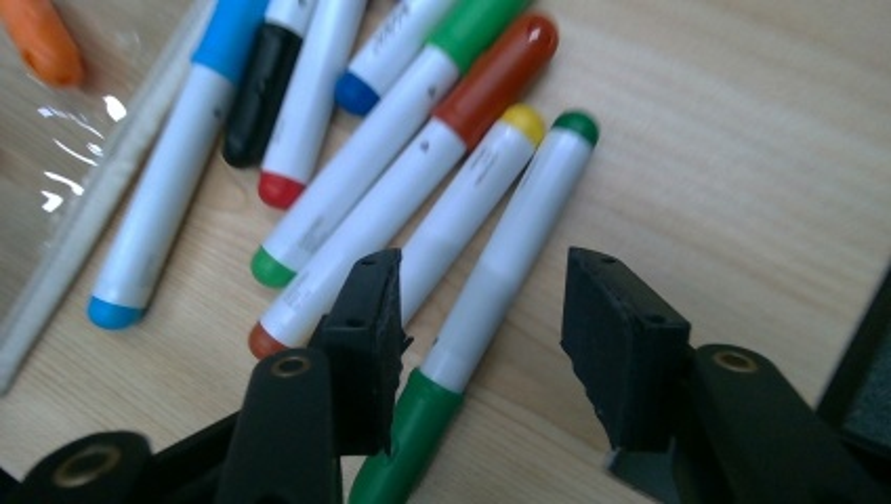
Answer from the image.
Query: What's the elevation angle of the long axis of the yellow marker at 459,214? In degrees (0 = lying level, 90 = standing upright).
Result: 0 deg.
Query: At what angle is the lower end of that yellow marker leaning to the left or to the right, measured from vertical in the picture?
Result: 36 deg to the left.
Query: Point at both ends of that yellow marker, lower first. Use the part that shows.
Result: 387,312 and 534,112
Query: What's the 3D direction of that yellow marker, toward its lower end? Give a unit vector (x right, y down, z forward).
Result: x=-0.59, y=0.81, z=-0.02
